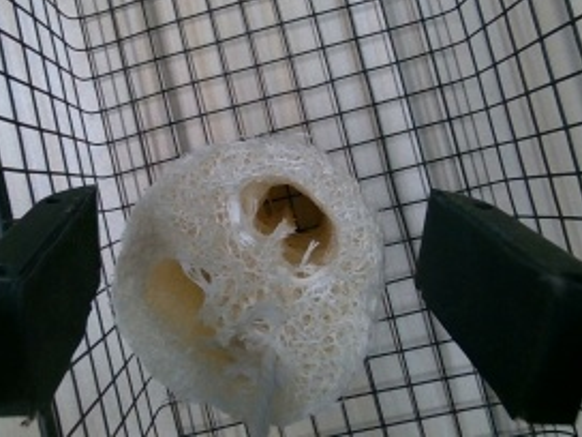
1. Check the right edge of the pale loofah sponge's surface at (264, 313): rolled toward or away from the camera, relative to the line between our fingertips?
Toward.
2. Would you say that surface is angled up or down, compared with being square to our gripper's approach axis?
Up.
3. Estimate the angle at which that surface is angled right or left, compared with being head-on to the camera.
6 deg left.
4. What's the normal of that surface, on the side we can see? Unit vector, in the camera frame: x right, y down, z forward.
[-0.05, -0.11, -0.99]
